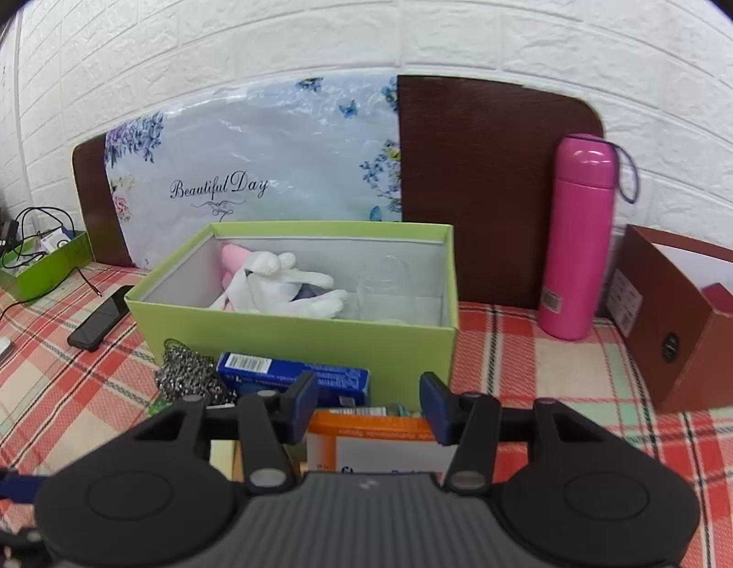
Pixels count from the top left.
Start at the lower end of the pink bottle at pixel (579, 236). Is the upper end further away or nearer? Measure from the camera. Nearer.
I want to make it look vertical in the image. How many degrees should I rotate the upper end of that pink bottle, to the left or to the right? Turn it to the left by 7°.
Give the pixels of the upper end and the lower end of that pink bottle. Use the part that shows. (585, 133) and (560, 338)
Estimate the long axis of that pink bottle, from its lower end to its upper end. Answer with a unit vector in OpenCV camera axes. x=-0.07, y=-0.91, z=-0.40
